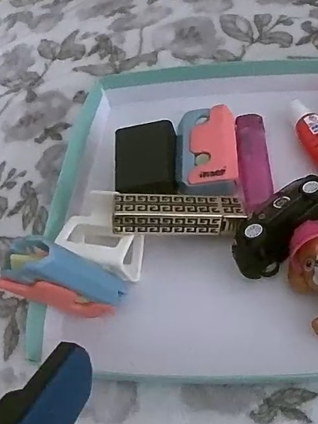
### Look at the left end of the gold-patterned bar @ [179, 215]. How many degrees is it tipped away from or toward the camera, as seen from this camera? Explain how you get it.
Ends: left [112, 212]; right [246, 218]
Axis, right to left (right, down, forward): [-1.00, -0.05, -0.03]
Result: 5 degrees toward

